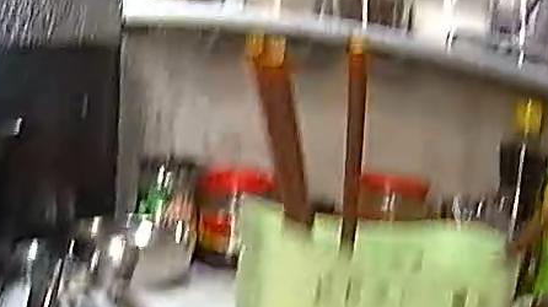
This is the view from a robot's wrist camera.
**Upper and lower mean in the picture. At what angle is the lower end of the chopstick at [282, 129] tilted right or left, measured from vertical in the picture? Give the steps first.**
Ends: lower [300, 226]; upper [261, 34]
Result: right by 11°

